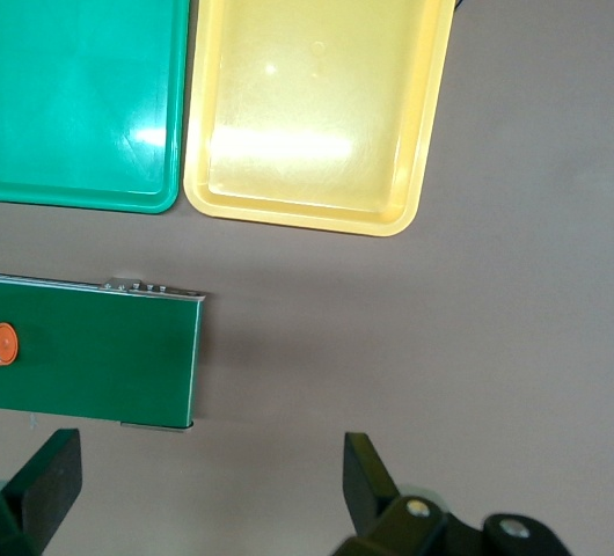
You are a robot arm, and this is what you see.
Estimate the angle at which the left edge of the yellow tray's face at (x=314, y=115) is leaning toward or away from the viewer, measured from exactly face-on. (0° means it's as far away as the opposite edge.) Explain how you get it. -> Normal (right, down, forward): (0.11, 0.18, -0.98)
Result: 7 deg toward the viewer
